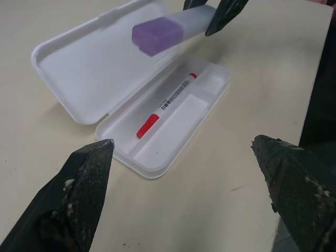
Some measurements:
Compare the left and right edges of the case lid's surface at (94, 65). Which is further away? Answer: Right.
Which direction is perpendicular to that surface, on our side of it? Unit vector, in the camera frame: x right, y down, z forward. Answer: [0.73, 0.06, -0.68]
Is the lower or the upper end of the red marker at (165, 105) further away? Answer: Upper.
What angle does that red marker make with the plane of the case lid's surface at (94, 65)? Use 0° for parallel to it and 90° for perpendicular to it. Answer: 4 degrees.
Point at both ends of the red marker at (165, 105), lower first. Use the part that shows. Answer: (137, 136) and (194, 73)
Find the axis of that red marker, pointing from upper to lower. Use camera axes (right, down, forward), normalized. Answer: [-0.51, 0.63, -0.59]
